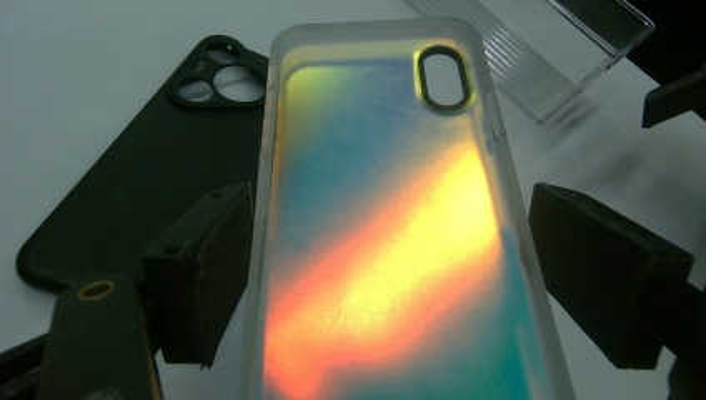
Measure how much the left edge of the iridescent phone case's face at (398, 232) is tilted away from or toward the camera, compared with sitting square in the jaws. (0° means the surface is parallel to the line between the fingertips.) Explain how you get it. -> Normal (right, down, forward): x=0.00, y=-0.44, z=-0.90
Line between the fingertips: x=1.00, y=0.00, z=0.00
Result: 0°
